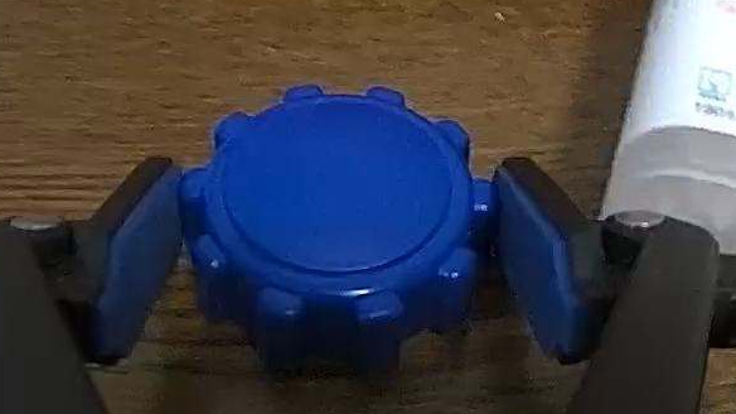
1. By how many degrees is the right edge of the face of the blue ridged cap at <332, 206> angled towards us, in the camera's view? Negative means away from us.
4
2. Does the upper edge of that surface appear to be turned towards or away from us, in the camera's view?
Away
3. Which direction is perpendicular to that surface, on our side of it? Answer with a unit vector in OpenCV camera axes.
(-0.03, -0.60, -0.80)
